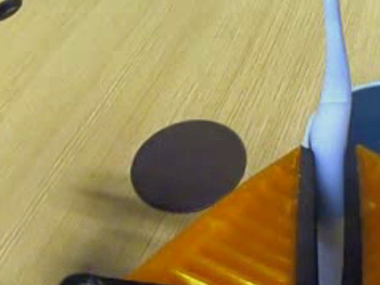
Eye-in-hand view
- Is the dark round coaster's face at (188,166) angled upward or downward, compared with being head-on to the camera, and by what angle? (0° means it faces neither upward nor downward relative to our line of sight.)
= Up by 31 degrees
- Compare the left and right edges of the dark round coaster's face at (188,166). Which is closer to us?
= Right
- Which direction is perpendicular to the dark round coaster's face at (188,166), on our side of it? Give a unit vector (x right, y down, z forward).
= x=-0.39, y=-0.51, z=-0.77
